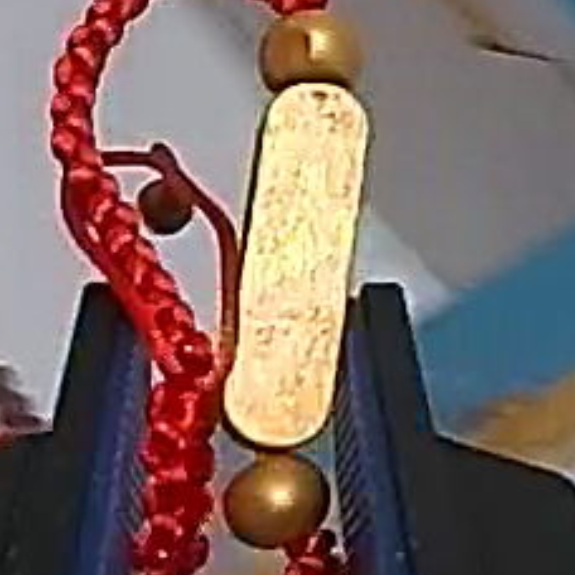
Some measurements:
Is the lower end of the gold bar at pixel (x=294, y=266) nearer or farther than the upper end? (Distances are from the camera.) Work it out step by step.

Ends: lower (x=269, y=451); upper (x=319, y=81)
Axis, upper to lower (right, down, forward): [-0.13, 0.94, -0.31]
Result: nearer

